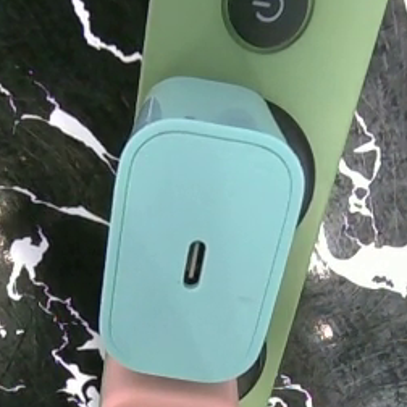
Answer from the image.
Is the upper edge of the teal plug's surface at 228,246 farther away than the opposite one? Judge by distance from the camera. no
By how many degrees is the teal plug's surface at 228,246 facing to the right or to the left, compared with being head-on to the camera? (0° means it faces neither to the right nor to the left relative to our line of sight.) 5° to the right
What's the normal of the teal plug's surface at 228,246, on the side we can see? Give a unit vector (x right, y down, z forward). x=0.05, y=0.22, z=-0.98
